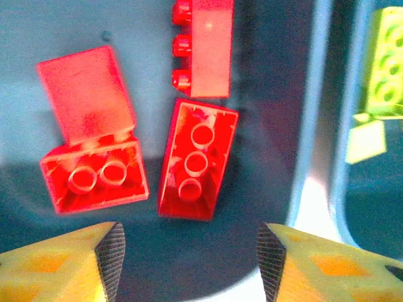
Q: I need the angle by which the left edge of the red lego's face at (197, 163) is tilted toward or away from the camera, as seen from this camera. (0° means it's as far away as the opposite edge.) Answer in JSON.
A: {"direction": "toward", "degrees": 6}
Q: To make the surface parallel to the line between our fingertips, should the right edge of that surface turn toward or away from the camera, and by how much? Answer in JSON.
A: {"turn": "toward", "degrees": 5}
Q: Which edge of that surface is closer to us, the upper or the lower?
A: The upper edge
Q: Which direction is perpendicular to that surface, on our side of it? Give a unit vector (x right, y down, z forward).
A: (0.11, 0.29, -0.95)
